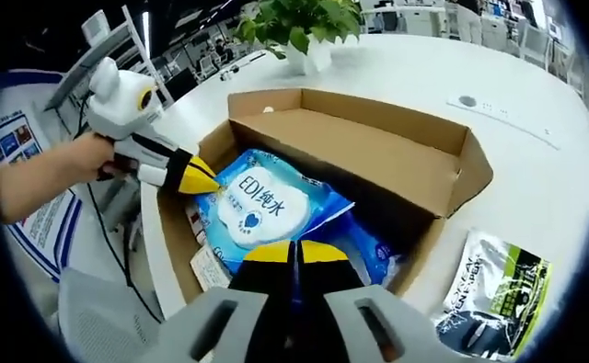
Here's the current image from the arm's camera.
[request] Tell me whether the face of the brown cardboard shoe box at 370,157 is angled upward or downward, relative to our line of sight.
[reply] up
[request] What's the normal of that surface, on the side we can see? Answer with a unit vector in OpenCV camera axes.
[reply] x=0.02, y=-0.85, z=-0.52
